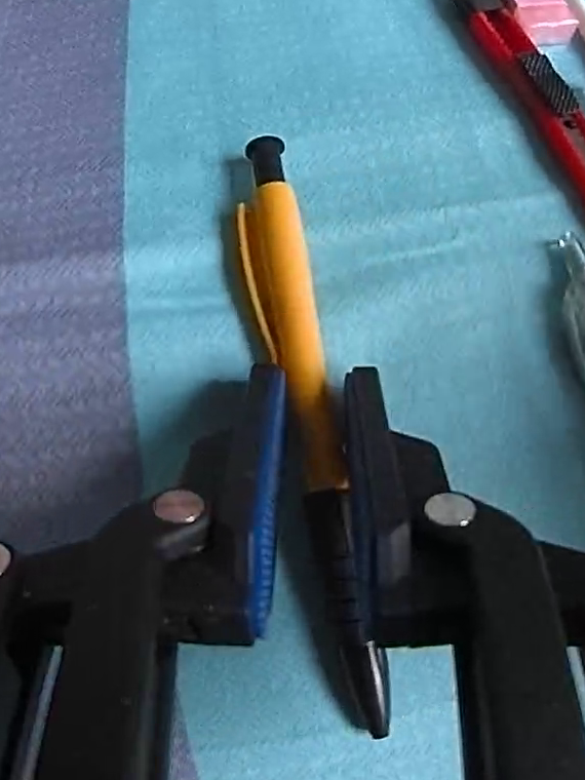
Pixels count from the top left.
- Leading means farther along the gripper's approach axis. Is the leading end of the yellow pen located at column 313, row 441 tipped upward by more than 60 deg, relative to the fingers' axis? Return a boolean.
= False
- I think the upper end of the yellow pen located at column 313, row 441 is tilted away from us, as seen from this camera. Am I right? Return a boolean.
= True
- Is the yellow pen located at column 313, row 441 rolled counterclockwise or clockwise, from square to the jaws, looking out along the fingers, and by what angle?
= CCW by 15 deg.
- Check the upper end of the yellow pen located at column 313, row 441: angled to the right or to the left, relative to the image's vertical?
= Left.
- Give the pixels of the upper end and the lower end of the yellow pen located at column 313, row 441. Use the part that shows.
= column 255, row 137 and column 379, row 738
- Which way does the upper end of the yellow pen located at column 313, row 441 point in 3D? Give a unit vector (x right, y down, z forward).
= x=-0.18, y=-0.96, z=0.21
